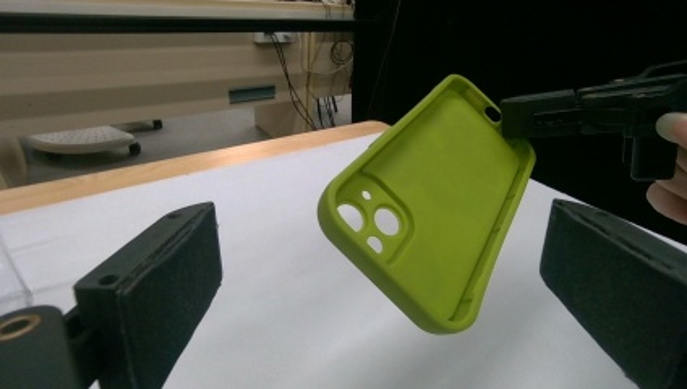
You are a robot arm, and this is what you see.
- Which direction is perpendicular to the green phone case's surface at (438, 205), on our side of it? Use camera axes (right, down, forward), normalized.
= (0.44, -0.47, -0.76)
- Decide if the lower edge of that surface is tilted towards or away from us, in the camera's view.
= Towards us.
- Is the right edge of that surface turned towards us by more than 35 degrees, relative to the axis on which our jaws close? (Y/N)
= N
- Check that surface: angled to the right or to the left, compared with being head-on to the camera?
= To the right.
